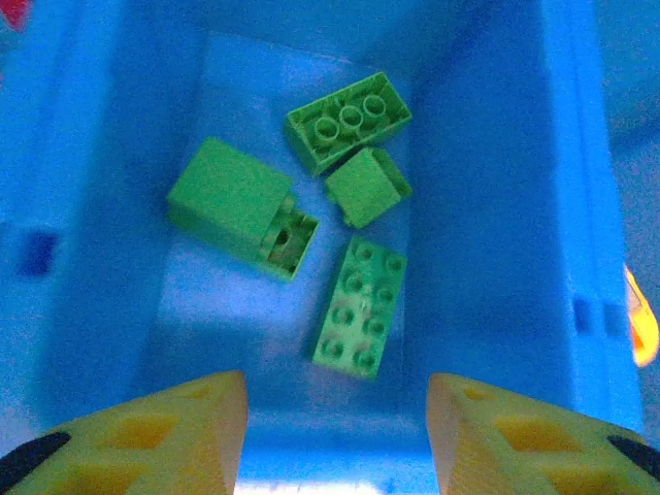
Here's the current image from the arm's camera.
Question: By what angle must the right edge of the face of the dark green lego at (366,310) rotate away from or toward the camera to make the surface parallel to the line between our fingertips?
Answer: turn it toward the camera by 17°

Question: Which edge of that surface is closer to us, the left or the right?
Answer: the left edge

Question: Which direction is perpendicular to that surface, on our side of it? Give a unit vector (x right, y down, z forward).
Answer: (0.27, -0.23, -0.94)

